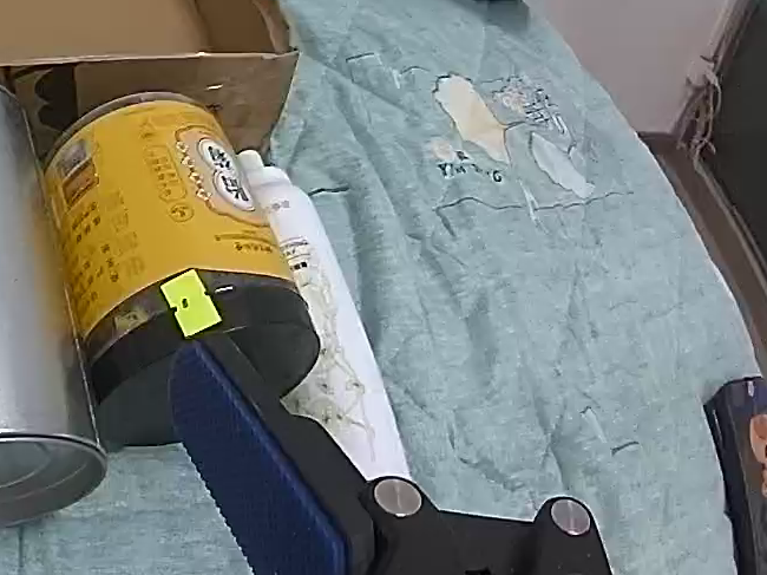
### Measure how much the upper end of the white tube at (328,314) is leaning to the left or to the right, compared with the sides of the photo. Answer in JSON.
{"direction": "left", "degrees": 18}

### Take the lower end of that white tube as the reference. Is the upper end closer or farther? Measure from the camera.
farther

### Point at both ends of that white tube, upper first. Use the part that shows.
(262,142) and (378,490)

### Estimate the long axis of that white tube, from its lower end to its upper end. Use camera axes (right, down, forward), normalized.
x=-0.38, y=-0.81, z=0.44

